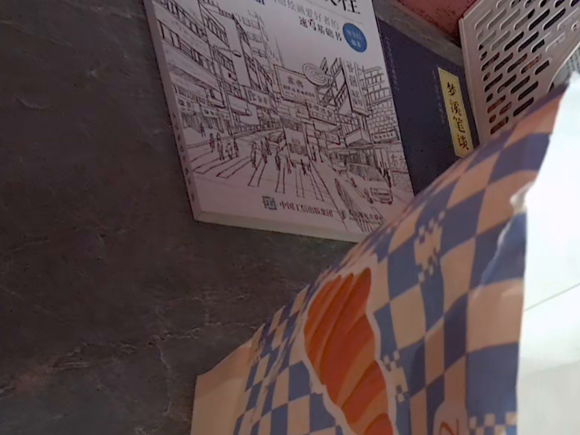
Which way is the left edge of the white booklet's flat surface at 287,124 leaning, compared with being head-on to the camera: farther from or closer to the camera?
closer
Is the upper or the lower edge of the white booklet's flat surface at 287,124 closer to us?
lower
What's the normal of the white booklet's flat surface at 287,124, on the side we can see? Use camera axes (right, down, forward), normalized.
x=0.47, y=-0.44, z=-0.77
